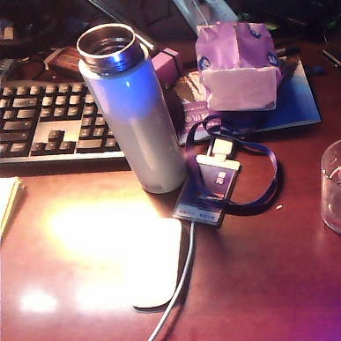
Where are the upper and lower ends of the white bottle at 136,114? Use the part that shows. 99,25 and 169,191
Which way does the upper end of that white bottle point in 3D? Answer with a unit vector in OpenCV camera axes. (-0.23, -0.65, -0.72)
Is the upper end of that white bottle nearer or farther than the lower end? nearer
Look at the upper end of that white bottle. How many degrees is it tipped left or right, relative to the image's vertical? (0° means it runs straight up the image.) left by 23 deg
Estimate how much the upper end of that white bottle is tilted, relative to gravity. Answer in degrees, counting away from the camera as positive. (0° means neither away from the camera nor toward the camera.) 1
